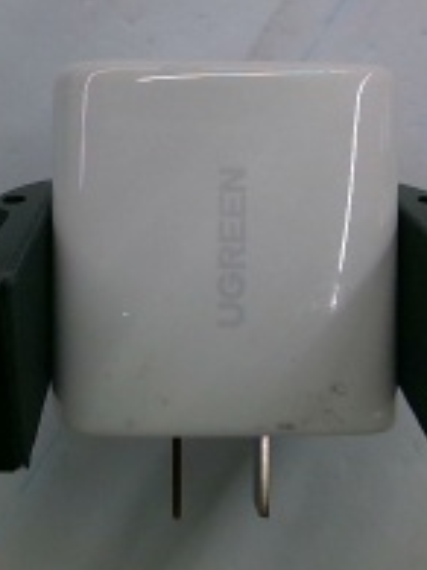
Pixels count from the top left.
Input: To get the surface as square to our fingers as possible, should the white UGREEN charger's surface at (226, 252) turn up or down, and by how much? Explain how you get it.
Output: Normal (right, down, forward): [0.09, 0.13, -0.99]
Fingers: [-0.08, -0.41, 0.91]
Result: turn it down by 17°
